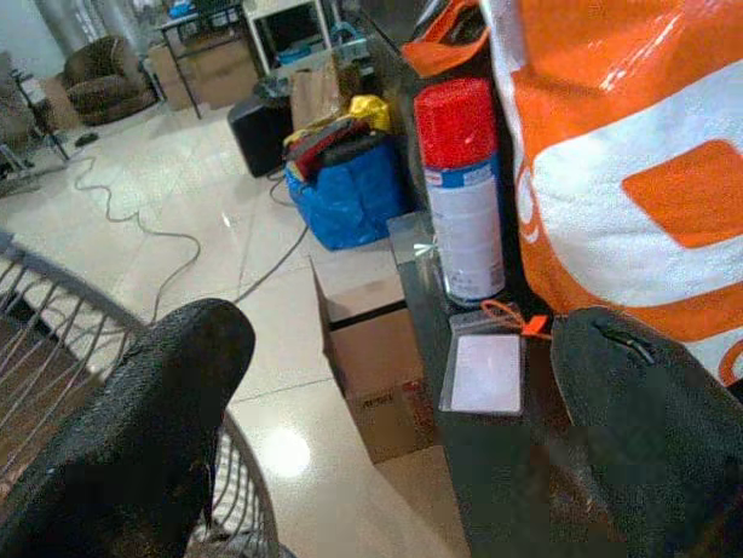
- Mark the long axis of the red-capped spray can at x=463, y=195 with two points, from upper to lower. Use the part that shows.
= x=446, y=81 and x=478, y=302
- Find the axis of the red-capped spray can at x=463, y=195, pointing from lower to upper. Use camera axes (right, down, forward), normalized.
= (-0.23, -0.80, -0.56)
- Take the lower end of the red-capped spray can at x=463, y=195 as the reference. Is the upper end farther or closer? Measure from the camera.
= closer
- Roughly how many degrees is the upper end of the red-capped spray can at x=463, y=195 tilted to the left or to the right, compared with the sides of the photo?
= left by 8°
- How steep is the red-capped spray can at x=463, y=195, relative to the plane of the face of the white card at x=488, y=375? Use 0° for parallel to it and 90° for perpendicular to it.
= 87°
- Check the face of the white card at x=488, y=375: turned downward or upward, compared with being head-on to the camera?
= up
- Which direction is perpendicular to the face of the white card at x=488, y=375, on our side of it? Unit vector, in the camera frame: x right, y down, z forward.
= (-0.24, -0.76, -0.60)
